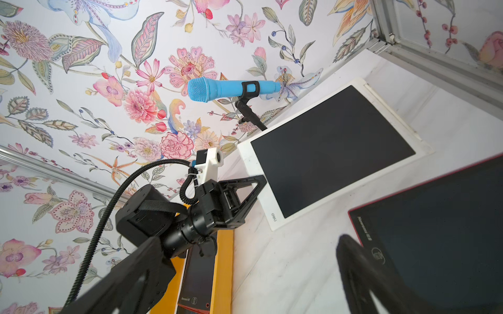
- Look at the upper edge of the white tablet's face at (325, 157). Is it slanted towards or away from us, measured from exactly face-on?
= away
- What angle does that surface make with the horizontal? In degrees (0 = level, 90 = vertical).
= 26°
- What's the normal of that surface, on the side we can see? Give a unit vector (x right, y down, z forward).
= x=-0.30, y=-0.37, z=-0.88
